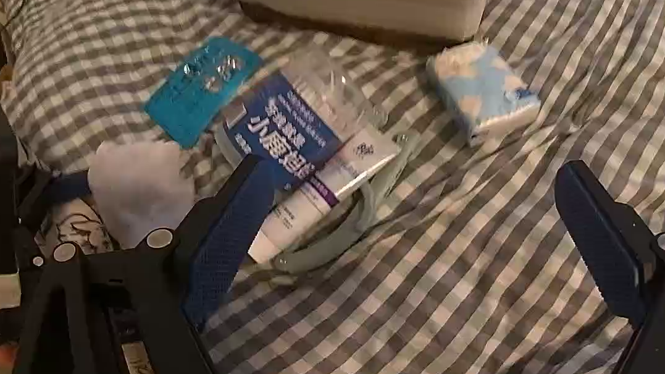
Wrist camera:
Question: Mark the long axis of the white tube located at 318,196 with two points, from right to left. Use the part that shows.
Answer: 387,134 and 250,256

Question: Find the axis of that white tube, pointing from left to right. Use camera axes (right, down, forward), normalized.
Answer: x=0.74, y=-0.67, z=0.09

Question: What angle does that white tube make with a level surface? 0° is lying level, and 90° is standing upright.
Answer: 6°

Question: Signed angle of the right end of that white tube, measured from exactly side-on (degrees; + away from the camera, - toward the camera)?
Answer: 3

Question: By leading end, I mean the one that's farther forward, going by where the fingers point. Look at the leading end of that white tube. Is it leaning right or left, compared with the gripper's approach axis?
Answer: Right

